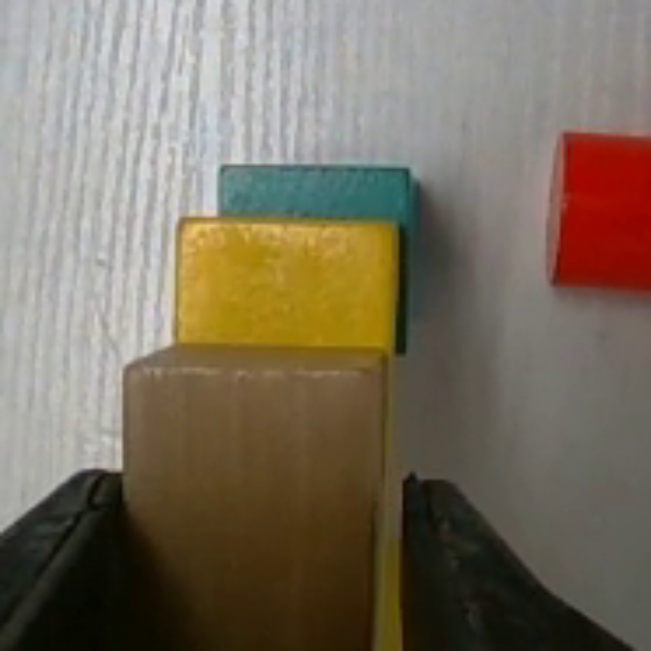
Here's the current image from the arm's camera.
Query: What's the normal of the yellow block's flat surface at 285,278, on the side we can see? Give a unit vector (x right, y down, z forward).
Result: [-0.07, 0.00, -1.00]
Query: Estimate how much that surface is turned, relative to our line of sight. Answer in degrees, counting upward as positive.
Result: 2
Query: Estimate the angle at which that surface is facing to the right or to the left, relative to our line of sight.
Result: 6° left
